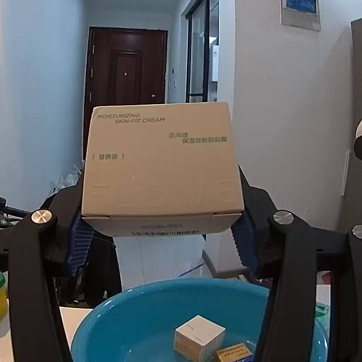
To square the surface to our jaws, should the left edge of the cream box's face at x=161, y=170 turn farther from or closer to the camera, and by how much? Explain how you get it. Normal (right, down, forward): (0.02, -0.27, -0.96)
Line between the fingertips: (1.00, -0.01, 0.08)
Result: turn it closer to the camera by 4 degrees
